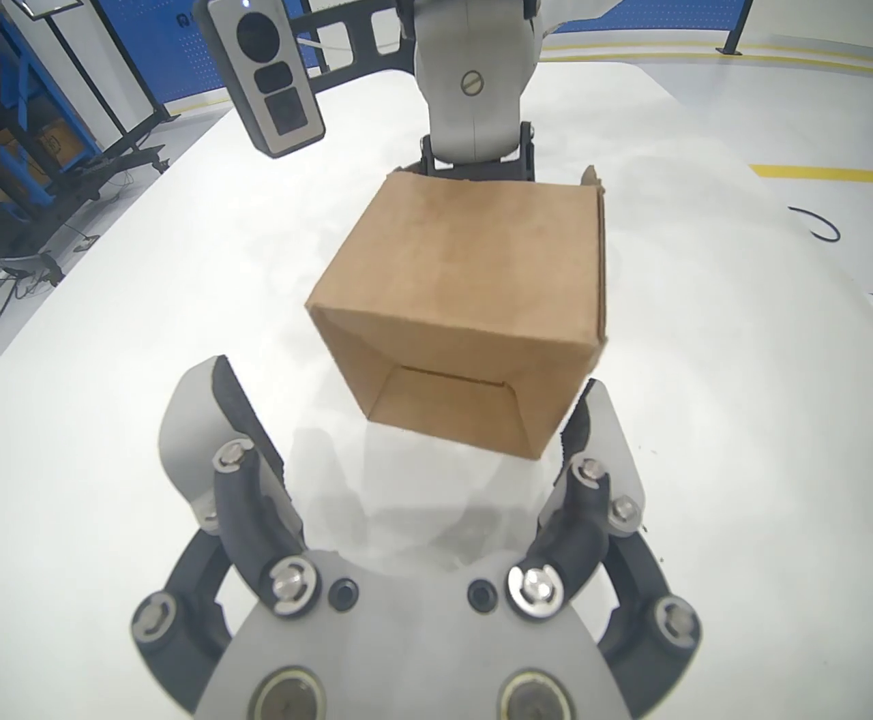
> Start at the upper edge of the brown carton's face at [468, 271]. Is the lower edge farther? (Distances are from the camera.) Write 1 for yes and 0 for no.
0
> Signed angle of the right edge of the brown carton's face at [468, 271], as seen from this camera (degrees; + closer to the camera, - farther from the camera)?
3
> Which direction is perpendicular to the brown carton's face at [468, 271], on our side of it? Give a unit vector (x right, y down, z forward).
(-0.10, -0.56, -0.82)
